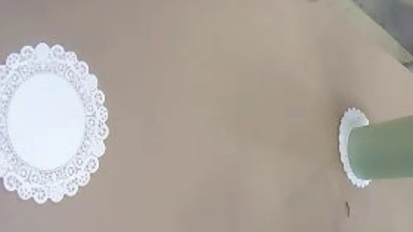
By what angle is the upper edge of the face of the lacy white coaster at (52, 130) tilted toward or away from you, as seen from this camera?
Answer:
14 deg away
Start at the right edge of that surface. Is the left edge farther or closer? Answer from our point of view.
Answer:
closer
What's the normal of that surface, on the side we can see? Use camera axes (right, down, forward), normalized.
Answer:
(0.75, -0.17, -0.64)
